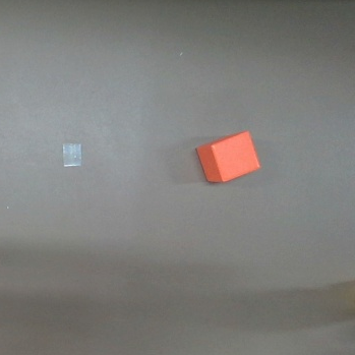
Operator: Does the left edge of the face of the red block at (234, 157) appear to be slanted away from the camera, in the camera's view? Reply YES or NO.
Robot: NO
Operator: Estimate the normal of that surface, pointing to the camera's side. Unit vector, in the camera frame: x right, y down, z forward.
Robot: [0.33, 0.02, -0.95]
